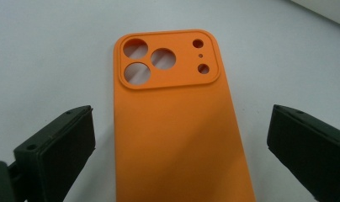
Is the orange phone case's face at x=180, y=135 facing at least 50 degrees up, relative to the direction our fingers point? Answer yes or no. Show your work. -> Normal (right, down, forward): [0.07, -0.31, -0.95]
Fingers: [-0.04, -0.30, 0.95]
Result: no
